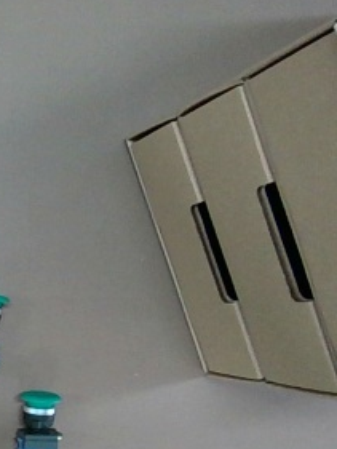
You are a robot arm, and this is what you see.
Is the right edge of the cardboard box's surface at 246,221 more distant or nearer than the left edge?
Nearer
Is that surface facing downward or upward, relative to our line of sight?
Downward
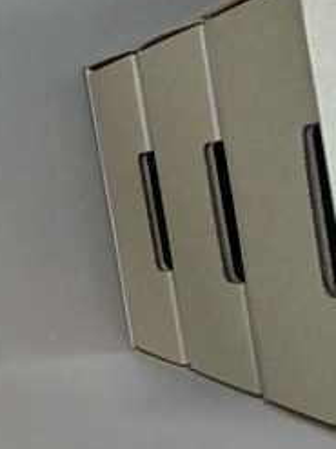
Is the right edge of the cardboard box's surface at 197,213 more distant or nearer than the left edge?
Nearer
